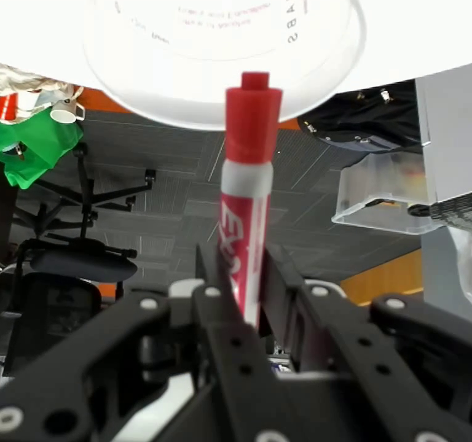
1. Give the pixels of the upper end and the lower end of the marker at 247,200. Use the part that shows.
255,72 and 238,325
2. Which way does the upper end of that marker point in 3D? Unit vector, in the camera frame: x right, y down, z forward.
(0.05, -0.93, -0.37)
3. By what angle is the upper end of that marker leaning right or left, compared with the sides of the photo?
Right by 4°
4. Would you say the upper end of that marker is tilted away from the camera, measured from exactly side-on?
No
